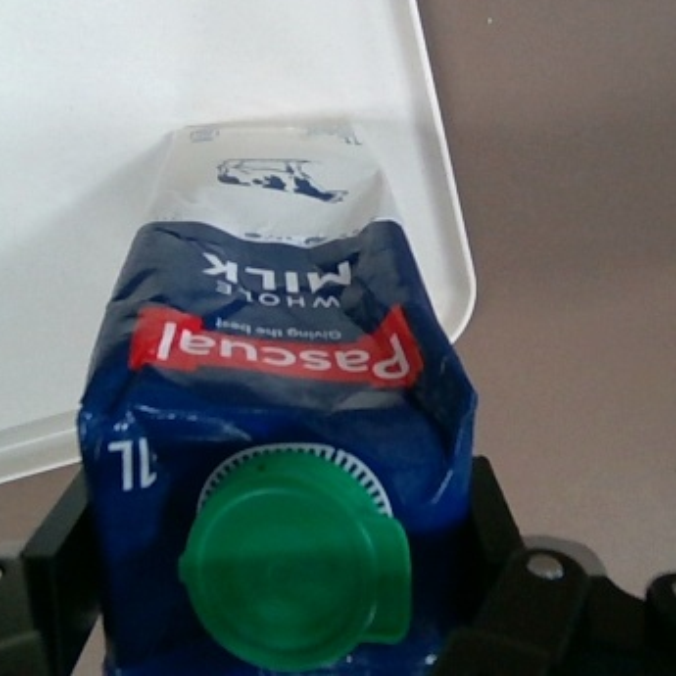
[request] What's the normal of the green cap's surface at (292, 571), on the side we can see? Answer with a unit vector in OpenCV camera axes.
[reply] x=-0.02, y=0.27, z=-0.96
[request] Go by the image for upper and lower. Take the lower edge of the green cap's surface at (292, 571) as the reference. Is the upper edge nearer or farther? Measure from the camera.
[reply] Nearer
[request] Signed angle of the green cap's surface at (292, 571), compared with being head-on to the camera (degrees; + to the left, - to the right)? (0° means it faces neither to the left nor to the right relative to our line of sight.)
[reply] 5
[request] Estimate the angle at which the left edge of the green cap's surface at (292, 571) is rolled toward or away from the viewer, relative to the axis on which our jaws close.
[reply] 2° away from the viewer
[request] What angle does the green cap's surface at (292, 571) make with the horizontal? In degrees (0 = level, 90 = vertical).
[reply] 13°
